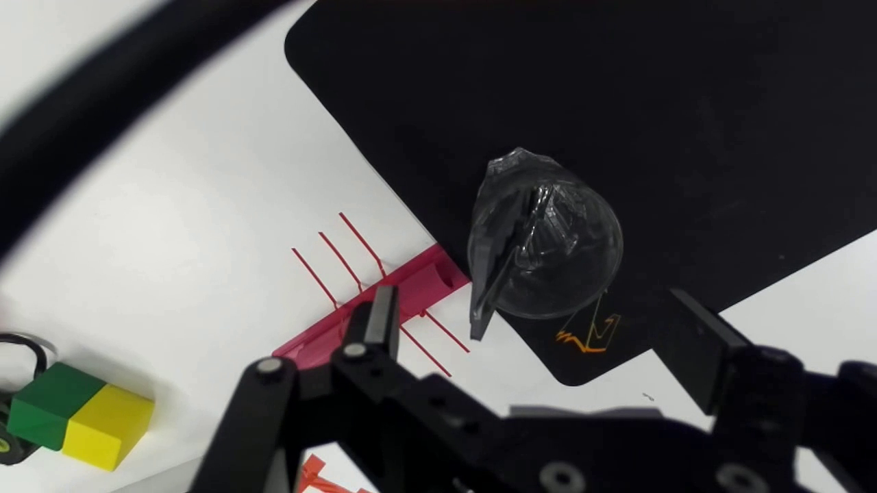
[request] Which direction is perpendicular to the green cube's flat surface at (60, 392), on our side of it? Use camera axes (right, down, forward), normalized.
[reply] [0.43, -0.76, -0.48]
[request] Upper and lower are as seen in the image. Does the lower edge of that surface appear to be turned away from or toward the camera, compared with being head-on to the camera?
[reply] Toward.
